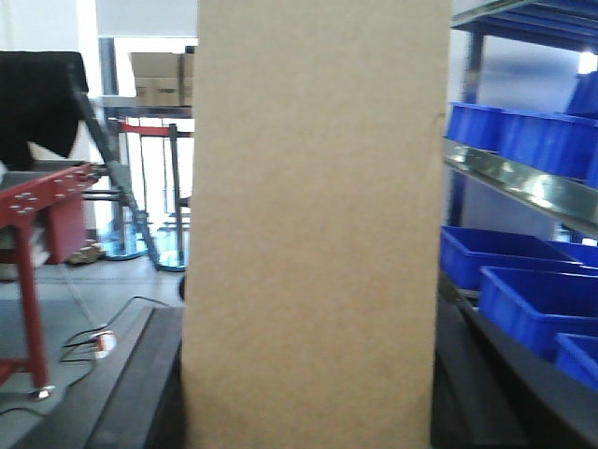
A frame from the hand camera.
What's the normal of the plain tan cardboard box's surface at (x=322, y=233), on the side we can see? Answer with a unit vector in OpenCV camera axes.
(0.01, 0.04, -1.00)
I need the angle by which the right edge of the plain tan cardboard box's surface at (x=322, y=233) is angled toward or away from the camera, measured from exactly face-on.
3 degrees away from the camera.
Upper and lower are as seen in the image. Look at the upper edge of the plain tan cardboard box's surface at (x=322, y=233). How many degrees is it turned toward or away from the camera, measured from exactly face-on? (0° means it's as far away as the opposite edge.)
3 degrees toward the camera.
